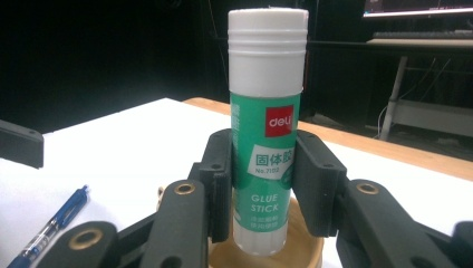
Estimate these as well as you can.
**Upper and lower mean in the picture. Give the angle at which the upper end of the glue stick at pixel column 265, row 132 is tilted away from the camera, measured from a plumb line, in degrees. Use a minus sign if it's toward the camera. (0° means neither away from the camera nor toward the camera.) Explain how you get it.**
Ends: upper column 270, row 8; lower column 259, row 255
Axis, lower to upper (right, down, forward): [0.01, -0.96, -0.29]
Up: [-0.03, -0.90, -0.43]
Result: 9

